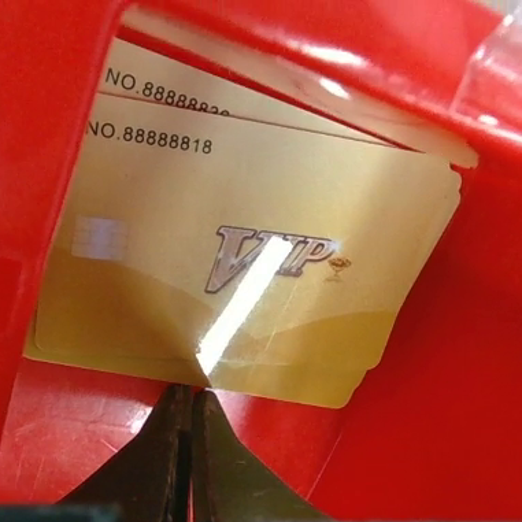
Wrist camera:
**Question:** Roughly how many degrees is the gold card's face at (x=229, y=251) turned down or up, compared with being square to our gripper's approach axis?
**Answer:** up by 20°

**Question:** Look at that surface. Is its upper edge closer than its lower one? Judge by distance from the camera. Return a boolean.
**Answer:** true

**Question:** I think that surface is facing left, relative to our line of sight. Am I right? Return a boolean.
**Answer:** false

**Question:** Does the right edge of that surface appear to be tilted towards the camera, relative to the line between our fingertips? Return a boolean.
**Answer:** false

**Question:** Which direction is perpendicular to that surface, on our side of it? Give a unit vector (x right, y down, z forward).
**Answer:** [0.29, 0.39, -0.87]

